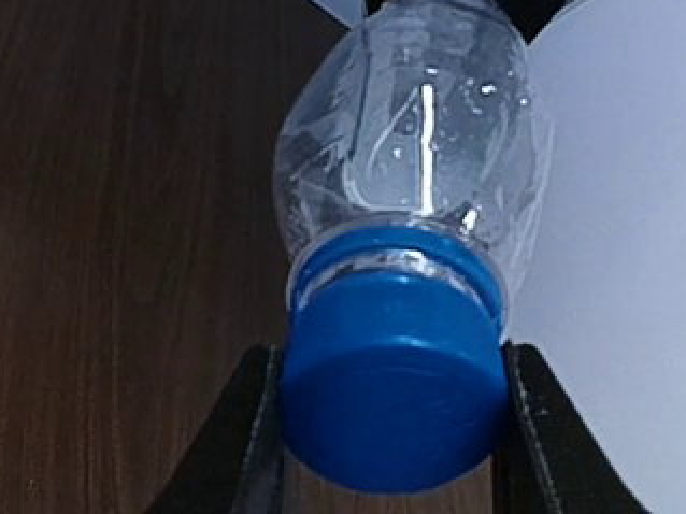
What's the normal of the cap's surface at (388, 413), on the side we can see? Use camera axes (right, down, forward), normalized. x=-0.07, y=0.50, z=-0.86
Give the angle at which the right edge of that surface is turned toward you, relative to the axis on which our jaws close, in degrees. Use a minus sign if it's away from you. 1
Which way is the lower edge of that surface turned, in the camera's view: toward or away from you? Away
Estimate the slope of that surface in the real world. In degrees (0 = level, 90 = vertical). 74°
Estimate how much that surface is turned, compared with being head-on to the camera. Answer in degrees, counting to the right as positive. -1
